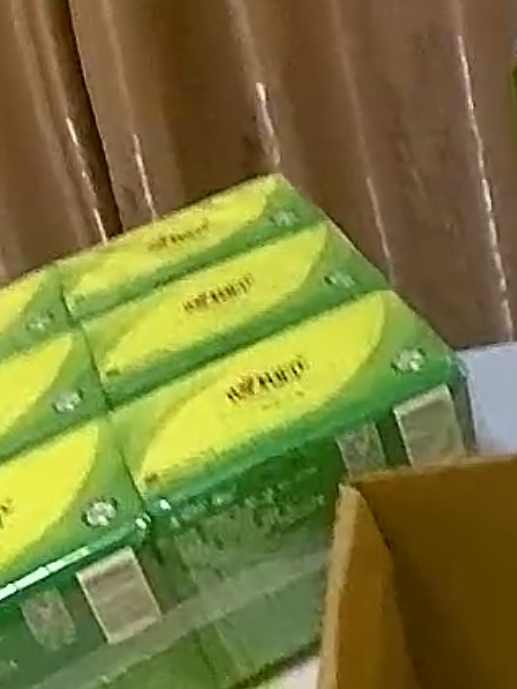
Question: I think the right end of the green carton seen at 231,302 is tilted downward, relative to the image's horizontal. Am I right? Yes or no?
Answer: no

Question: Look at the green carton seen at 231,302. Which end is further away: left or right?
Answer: the right end

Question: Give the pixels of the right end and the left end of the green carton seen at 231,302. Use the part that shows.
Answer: 371,241 and 95,367

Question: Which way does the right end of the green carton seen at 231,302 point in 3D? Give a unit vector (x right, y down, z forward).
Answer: x=0.91, y=-0.39, z=0.17

